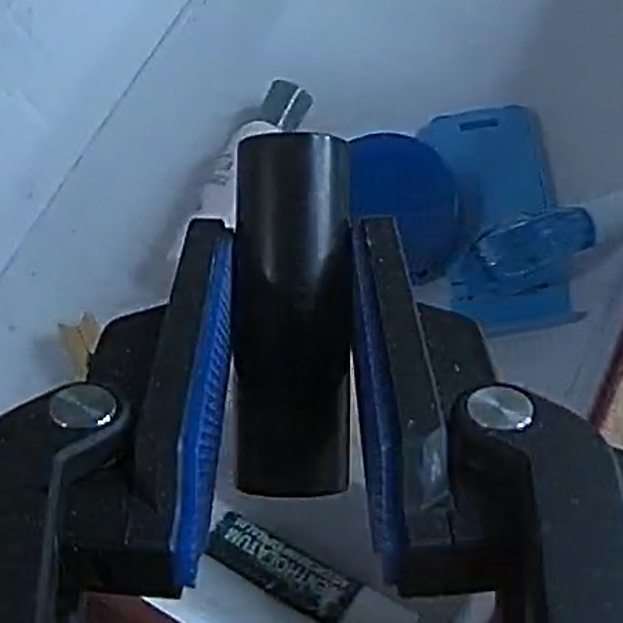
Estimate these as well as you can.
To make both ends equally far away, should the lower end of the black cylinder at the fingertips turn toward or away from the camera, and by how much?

turn it 5° toward the camera

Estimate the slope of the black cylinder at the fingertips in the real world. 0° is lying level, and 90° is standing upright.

19°

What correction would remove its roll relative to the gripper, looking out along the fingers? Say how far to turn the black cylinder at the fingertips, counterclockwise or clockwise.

turn it 2° counterclockwise

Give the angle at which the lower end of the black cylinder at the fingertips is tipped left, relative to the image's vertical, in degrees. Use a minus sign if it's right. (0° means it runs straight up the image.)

2

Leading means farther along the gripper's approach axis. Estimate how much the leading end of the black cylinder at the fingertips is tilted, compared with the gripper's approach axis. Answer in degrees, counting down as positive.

-60

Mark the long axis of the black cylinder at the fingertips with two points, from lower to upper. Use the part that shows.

287,496 and 298,133

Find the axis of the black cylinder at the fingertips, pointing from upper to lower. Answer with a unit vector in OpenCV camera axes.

x=-0.03, y=1.00, z=0.08

